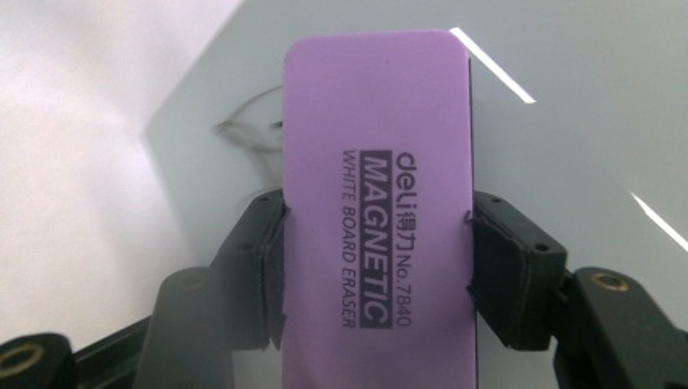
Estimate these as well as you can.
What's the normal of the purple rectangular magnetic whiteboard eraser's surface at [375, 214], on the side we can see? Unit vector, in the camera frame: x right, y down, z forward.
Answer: [-0.10, -0.08, -0.99]
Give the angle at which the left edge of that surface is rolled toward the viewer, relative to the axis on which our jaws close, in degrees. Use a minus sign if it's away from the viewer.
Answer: -6
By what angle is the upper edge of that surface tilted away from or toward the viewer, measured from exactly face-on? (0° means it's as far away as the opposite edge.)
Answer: 1 degree away
